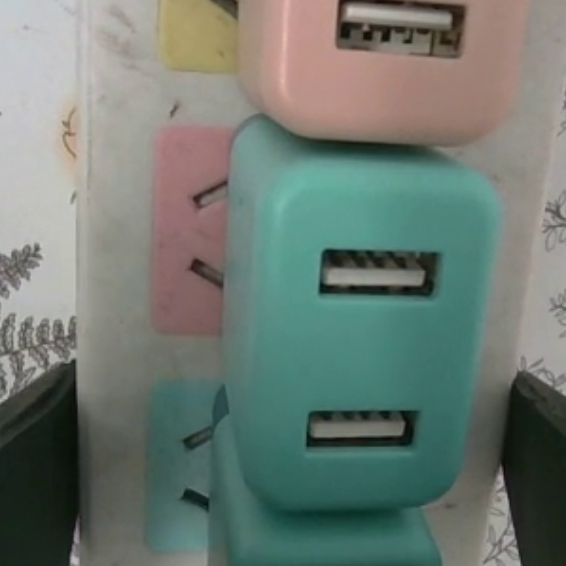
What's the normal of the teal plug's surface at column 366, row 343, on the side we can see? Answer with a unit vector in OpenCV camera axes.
[0.11, 0.25, -0.96]
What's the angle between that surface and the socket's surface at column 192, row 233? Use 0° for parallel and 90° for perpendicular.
4°
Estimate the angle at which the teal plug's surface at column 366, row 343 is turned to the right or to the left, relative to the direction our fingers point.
10° to the right
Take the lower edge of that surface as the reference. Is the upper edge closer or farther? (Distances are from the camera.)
closer
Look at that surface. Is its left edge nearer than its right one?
yes
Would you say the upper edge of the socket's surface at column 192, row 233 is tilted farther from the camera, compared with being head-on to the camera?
no
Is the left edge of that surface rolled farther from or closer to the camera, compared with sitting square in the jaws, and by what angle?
5° closer to the camera
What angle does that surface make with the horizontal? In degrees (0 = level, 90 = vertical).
11°
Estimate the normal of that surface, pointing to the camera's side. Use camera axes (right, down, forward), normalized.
[0.04, 0.29, -0.96]
